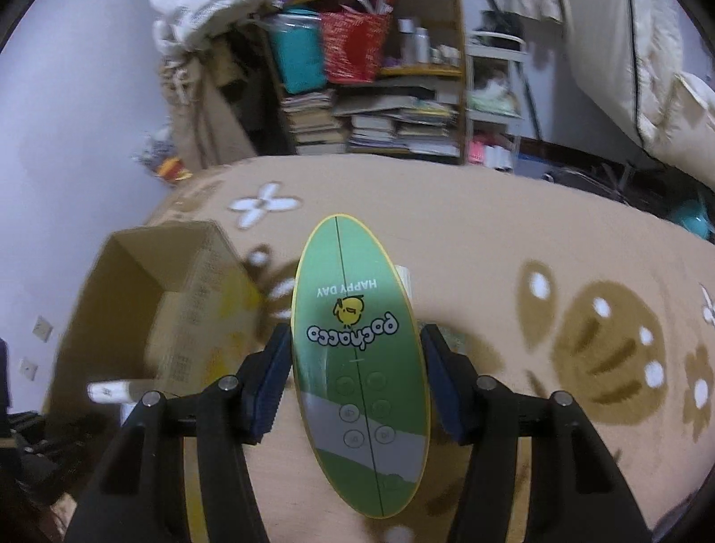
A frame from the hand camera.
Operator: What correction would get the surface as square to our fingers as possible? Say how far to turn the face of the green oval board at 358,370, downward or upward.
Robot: Turn it 38° down
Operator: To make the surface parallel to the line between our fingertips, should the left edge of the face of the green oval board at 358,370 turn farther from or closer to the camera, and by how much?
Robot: Turn it 4° closer to the camera
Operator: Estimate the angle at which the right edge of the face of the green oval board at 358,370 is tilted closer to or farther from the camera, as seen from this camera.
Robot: 3° closer
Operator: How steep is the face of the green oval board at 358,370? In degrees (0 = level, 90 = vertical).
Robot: 16°
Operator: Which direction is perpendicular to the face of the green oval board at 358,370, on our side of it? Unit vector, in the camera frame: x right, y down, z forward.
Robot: [-0.06, -0.34, -0.94]
